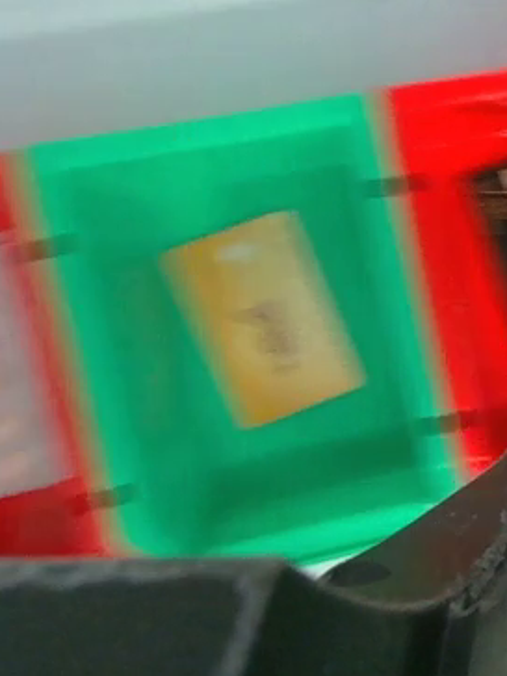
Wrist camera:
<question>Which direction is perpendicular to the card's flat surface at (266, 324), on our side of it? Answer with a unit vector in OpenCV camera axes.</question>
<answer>[-0.29, 0.07, -0.95]</answer>
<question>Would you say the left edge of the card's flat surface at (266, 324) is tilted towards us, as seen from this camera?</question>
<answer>no</answer>
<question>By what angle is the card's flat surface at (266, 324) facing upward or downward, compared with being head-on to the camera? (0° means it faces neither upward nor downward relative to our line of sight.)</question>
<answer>down by 3 degrees</answer>
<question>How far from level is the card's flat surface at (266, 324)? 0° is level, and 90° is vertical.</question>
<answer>1 degree</answer>
